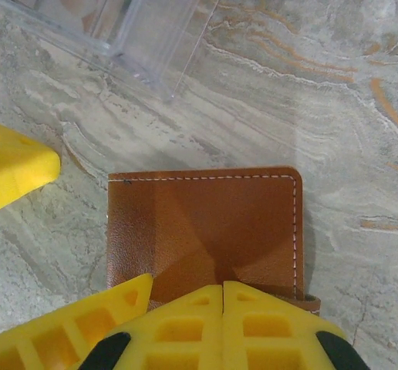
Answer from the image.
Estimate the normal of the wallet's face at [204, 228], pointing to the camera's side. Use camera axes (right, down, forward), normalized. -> [-0.39, -0.04, -0.92]
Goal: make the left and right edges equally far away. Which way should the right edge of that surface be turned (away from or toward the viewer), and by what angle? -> Turn it 22° away from the viewer
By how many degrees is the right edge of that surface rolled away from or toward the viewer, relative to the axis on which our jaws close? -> 19° toward the viewer
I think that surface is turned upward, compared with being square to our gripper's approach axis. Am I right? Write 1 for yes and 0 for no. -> 1
